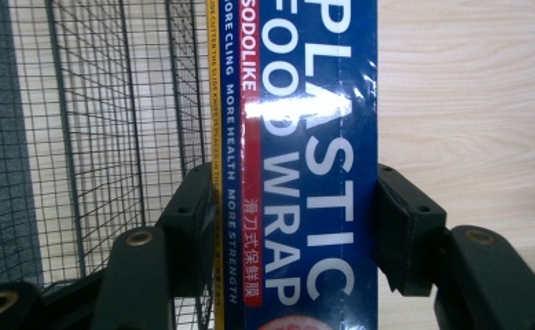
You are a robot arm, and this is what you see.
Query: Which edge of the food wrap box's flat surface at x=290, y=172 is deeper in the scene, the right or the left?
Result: right
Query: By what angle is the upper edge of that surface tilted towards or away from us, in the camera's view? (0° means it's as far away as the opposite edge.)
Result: towards by 2 degrees
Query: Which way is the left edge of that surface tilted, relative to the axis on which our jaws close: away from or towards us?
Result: towards
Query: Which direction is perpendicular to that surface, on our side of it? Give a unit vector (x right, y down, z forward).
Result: x=0.23, y=0.01, z=-0.97
